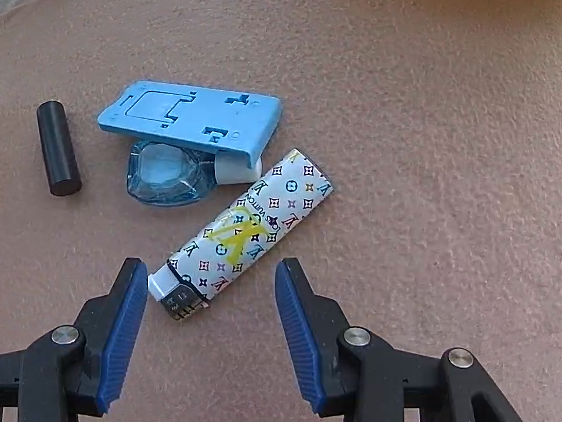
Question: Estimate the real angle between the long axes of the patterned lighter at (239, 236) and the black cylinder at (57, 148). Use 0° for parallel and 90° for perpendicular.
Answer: 74°.

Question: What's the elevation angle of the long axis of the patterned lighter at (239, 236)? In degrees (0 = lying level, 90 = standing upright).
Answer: 1°.

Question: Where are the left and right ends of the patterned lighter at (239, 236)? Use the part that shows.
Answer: (159, 304) and (316, 166)

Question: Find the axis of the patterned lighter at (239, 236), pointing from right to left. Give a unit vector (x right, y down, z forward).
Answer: x=-0.74, y=0.67, z=-0.03

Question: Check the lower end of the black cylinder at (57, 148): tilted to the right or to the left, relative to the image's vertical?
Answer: Right.

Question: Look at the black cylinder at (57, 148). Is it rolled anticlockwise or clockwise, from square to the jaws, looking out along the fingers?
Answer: Anticlockwise.

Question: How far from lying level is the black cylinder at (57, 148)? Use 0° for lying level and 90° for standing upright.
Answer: 0°.

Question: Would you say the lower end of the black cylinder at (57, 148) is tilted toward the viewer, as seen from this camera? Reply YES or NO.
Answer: YES

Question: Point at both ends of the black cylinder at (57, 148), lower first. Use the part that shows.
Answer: (67, 195) and (49, 101)

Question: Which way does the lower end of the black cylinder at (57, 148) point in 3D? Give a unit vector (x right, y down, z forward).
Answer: x=0.42, y=0.88, z=-0.21

